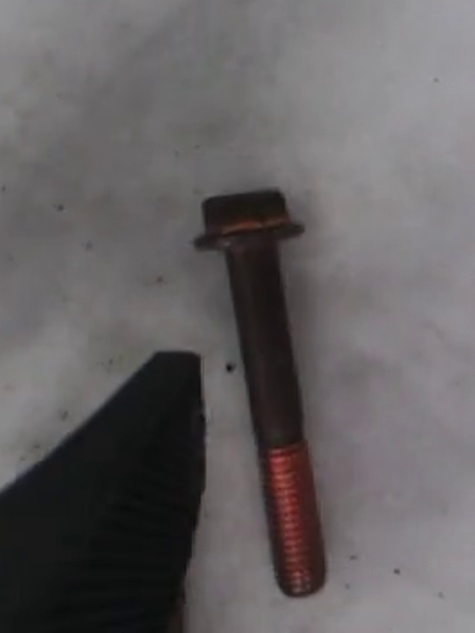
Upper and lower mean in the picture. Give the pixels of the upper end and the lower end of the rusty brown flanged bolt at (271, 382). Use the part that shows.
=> (240, 192) and (306, 596)
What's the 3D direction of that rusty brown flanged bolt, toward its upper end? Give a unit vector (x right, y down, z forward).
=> [-0.17, -0.97, -0.14]
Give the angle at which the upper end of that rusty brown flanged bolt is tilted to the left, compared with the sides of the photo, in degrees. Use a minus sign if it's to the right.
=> 9
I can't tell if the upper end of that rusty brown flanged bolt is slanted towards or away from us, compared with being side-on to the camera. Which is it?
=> Towards
